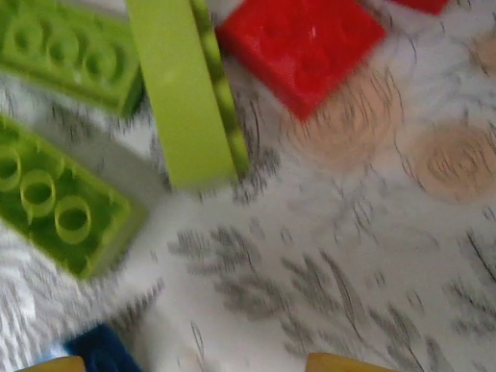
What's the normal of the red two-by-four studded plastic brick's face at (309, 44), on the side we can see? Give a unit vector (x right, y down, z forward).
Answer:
[-0.10, -0.02, -0.99]
